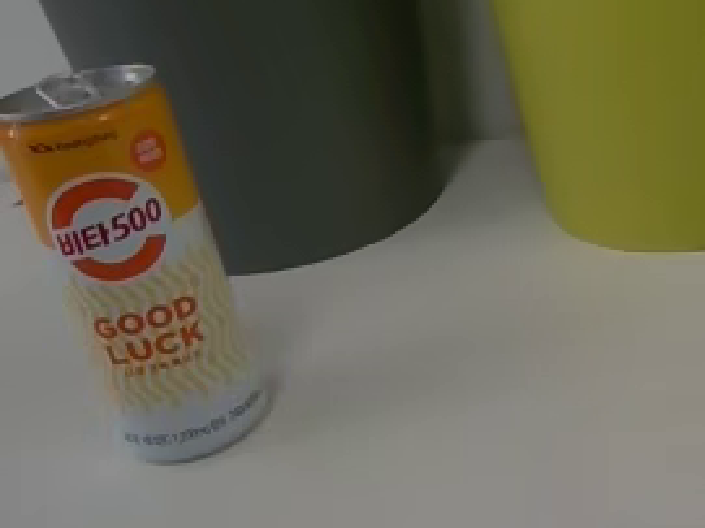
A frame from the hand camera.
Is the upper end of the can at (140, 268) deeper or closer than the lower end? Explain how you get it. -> Ends: upper (73, 73); lower (205, 455)
Axis, lower to upper (right, down, forward): [-0.21, -0.89, -0.39]
Result: closer
